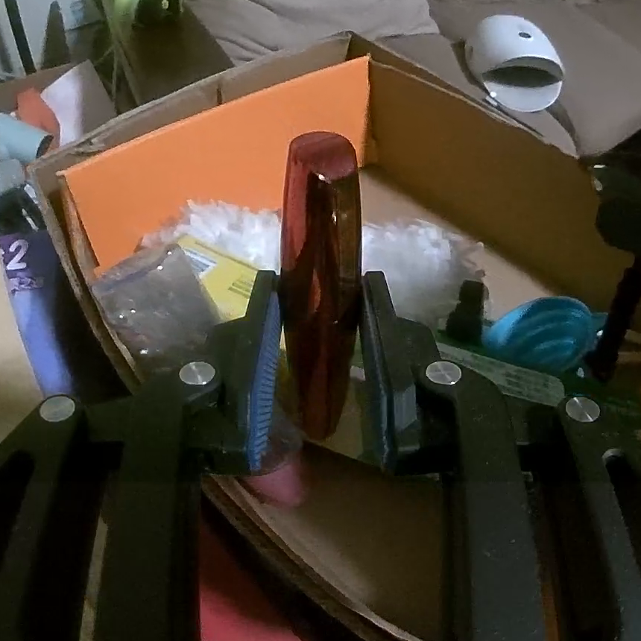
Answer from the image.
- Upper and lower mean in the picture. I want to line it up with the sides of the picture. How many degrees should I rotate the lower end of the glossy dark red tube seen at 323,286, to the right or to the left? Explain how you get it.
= Ends: lower 317,439; upper 327,132
Result: Turn it to the right by 2°
